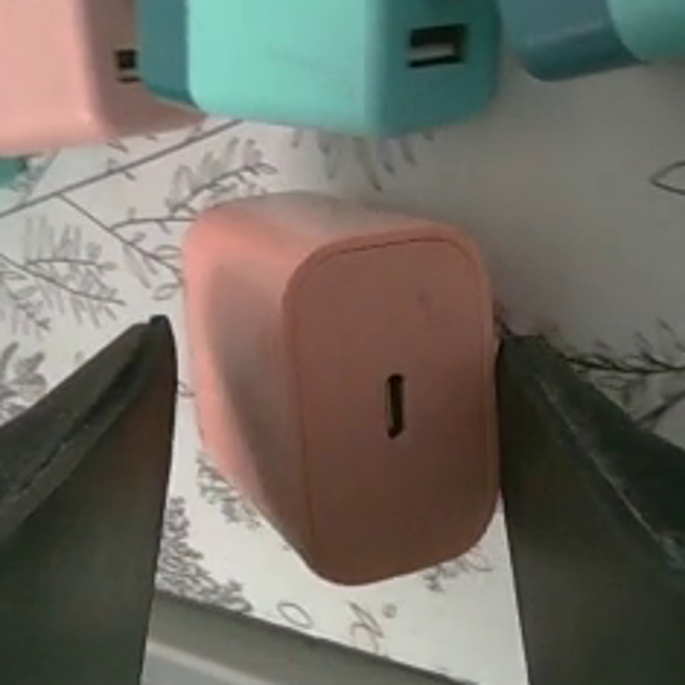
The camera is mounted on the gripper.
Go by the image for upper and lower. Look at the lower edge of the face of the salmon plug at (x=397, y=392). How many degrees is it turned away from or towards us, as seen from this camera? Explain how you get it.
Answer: Normal (right, down, forward): (0.34, 0.19, -0.92)
Result: 14 deg away from us
